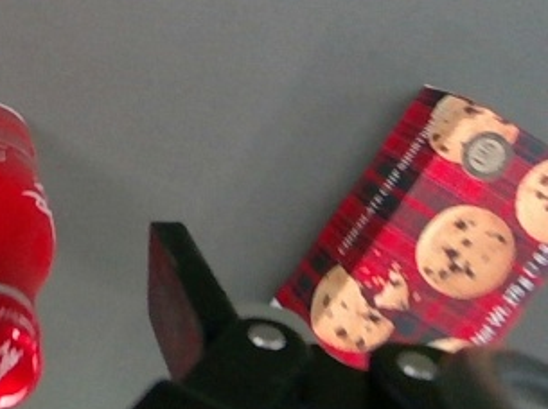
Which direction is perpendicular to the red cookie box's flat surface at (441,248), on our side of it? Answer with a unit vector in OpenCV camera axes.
[0.37, 0.36, -0.86]
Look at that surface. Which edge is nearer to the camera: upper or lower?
Upper.
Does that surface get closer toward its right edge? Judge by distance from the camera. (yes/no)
No.
